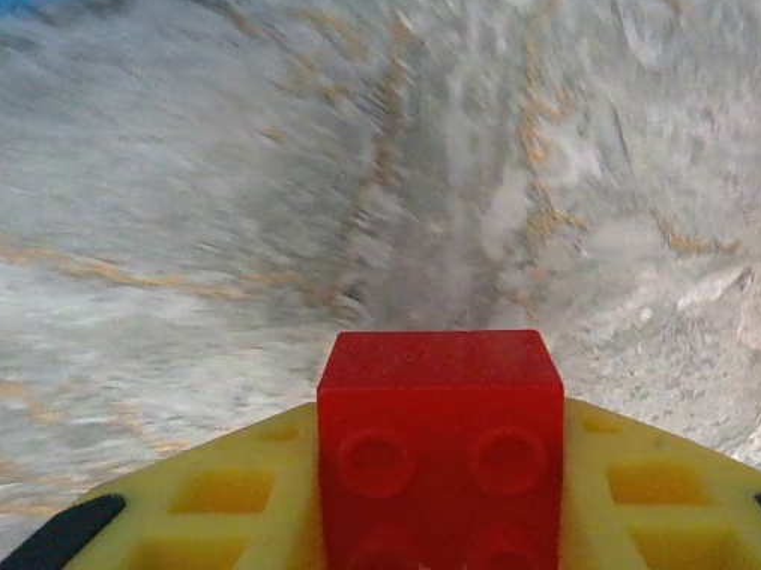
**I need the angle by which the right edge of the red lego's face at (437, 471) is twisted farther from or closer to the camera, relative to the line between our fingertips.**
Farther by 1°.

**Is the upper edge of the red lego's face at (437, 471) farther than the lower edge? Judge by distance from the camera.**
No.

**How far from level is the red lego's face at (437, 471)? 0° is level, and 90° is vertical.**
6°.

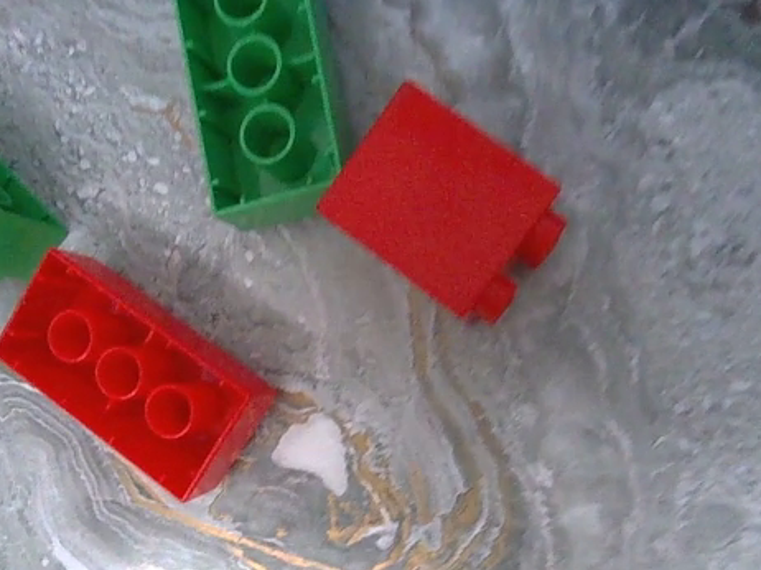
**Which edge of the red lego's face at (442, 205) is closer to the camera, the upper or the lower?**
Lower.

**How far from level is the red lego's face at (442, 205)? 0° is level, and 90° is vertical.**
1°.

